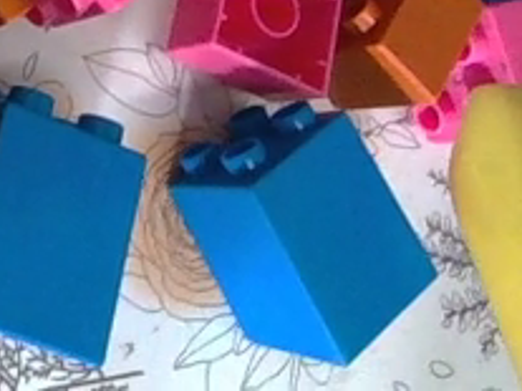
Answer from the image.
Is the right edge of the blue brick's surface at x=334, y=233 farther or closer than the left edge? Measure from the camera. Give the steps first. Normal (right, down, forward): x=0.59, y=-0.03, z=-0.80
Result: farther
